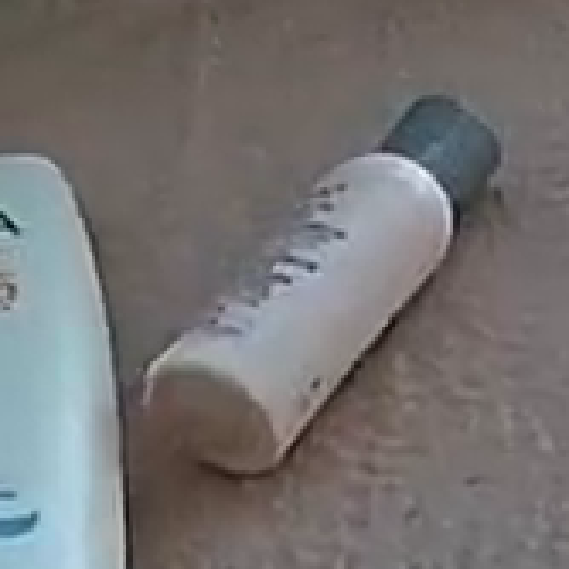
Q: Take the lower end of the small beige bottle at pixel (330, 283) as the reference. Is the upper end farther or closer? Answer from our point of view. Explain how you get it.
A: Ends: upper (479, 115); lower (182, 453)
Axis, lower to upper (right, down, forward): [0.50, -0.59, 0.63]
Result: Farther.
